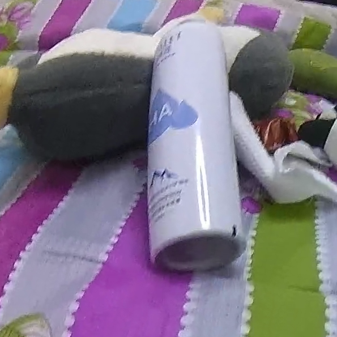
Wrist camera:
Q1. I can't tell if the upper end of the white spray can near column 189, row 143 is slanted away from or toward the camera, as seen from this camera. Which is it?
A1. away

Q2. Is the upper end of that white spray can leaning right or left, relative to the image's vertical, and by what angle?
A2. 1 degree left

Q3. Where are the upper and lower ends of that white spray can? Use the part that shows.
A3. column 193, row 17 and column 198, row 272

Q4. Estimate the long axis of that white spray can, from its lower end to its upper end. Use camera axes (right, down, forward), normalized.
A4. [-0.04, -0.81, 0.59]

